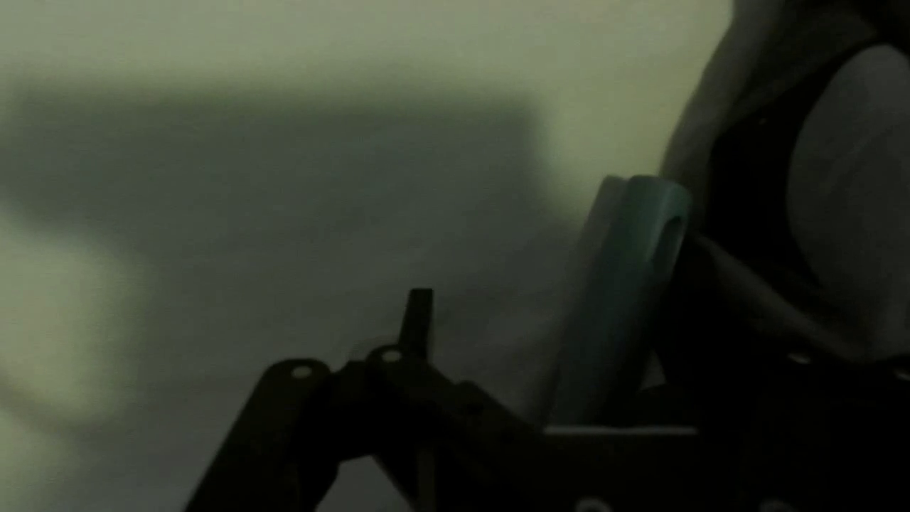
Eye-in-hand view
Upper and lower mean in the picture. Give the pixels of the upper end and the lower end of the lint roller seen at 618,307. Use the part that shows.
661,177 and 575,435

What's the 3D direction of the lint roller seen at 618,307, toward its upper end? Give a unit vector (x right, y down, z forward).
[0.30, -0.95, -0.04]

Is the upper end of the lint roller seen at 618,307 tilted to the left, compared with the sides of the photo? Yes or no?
no

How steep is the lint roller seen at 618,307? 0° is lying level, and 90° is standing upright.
6°

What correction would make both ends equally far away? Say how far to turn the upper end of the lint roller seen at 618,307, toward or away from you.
turn it 2° away from me

